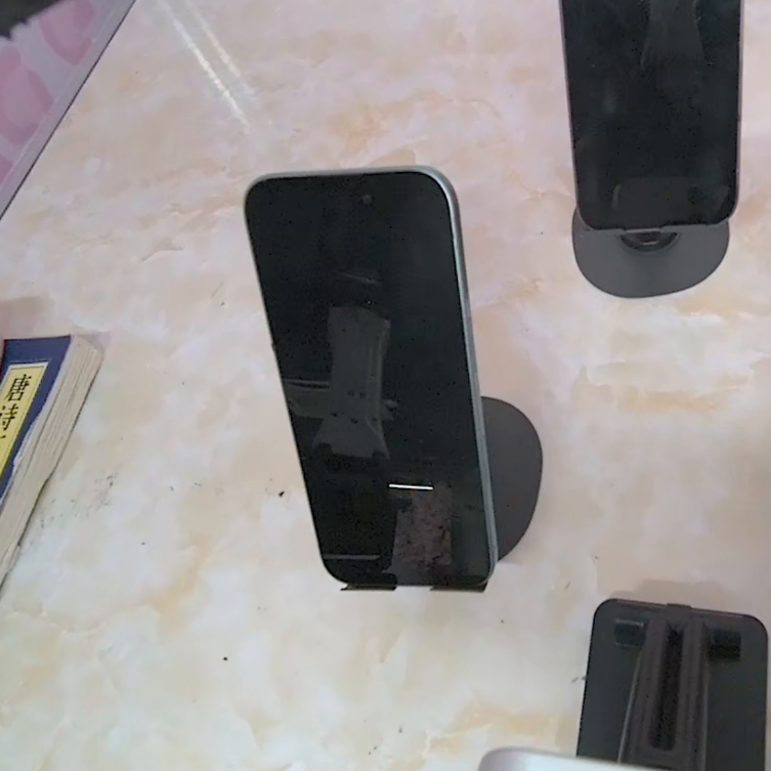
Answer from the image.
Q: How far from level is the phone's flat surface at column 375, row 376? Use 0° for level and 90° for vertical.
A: 48°
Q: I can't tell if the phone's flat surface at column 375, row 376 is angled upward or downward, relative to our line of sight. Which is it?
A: downward
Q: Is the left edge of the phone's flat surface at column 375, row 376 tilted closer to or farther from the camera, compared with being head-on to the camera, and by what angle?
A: farther from the camera by 23°
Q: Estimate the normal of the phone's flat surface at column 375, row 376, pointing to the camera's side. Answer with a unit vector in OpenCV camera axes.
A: x=-0.36, y=0.34, z=-0.87
